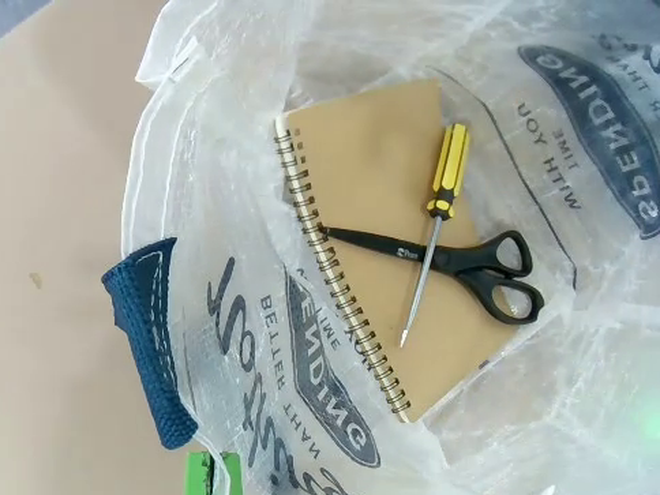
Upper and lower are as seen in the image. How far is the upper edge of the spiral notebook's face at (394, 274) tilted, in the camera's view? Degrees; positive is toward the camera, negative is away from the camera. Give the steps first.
Normal (right, down, forward): x=0.55, y=-0.11, z=-0.83
Result: -4

